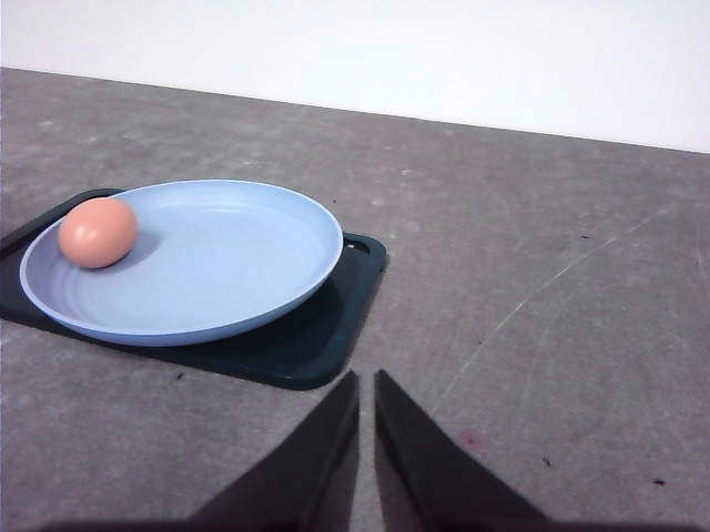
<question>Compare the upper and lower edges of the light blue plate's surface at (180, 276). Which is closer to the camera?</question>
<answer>The lower edge.</answer>
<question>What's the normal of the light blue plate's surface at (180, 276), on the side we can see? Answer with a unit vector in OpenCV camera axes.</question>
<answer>x=0.05, y=-0.81, z=-0.58</answer>
